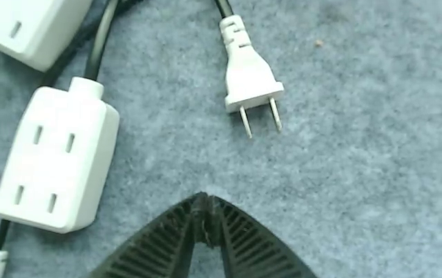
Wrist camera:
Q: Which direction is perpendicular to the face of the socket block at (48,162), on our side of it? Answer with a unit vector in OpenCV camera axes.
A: (0.00, -0.14, -0.99)
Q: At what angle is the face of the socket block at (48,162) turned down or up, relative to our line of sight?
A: Up by 5 deg.
